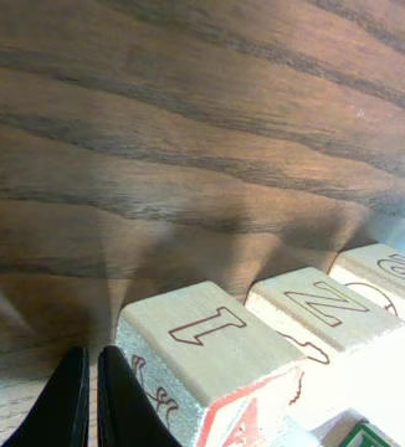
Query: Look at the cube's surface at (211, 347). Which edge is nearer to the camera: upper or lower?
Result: lower
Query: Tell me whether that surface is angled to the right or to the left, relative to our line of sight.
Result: right
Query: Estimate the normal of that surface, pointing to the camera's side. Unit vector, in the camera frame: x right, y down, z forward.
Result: x=0.19, y=-0.86, z=-0.47
